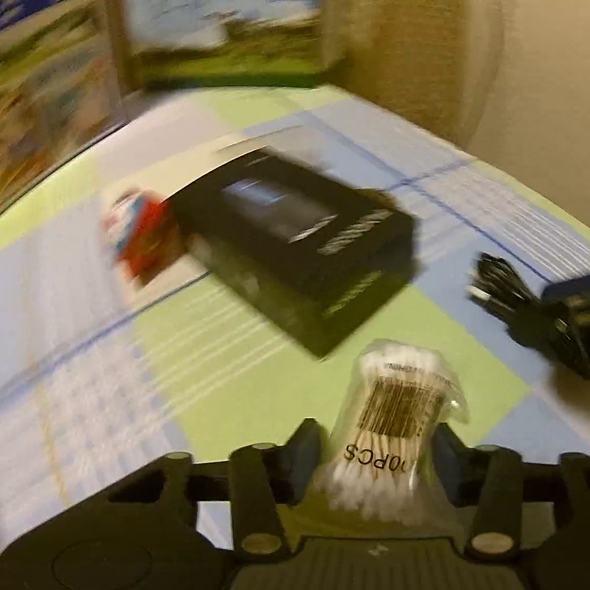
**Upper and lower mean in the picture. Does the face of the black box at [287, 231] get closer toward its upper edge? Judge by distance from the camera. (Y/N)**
N

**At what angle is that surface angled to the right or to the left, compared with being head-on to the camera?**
9° left.

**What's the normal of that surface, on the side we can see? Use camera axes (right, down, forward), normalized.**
[-0.09, -0.65, -0.75]

